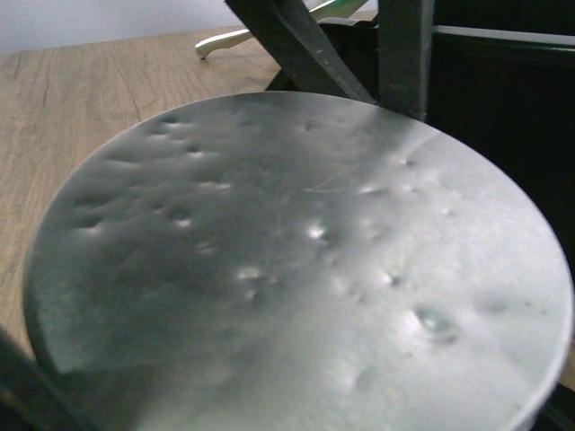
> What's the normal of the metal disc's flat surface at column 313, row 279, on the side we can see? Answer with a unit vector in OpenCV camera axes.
x=0.00, y=-0.71, z=-0.71
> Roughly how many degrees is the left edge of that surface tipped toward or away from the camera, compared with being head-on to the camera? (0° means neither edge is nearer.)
4° toward.
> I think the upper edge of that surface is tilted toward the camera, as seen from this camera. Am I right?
No.
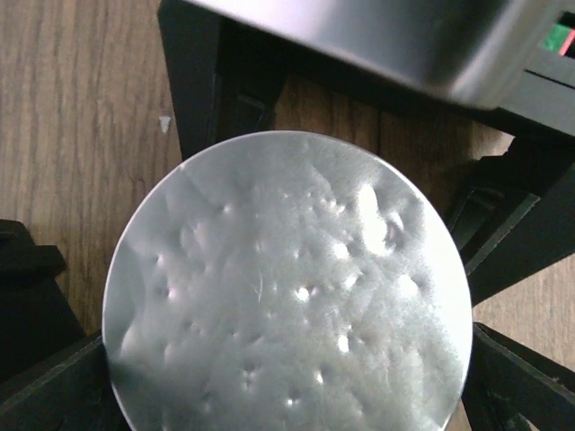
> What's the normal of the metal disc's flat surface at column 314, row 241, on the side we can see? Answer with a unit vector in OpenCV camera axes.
x=-0.10, y=-0.15, z=-0.98
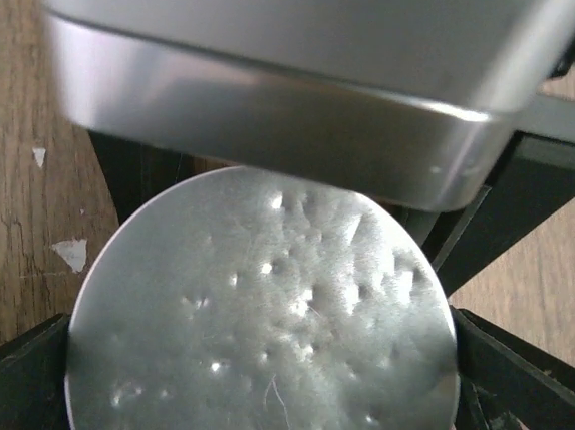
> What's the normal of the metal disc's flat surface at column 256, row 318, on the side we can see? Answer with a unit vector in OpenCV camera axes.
x=0.08, y=-0.11, z=-0.99
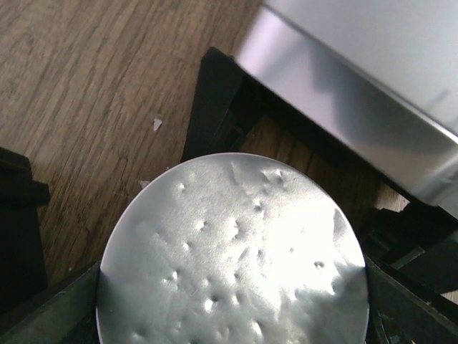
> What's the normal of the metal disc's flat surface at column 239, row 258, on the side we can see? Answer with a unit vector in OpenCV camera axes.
x=0.01, y=-0.30, z=-0.95
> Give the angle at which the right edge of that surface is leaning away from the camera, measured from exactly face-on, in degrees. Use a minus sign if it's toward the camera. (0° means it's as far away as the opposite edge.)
2
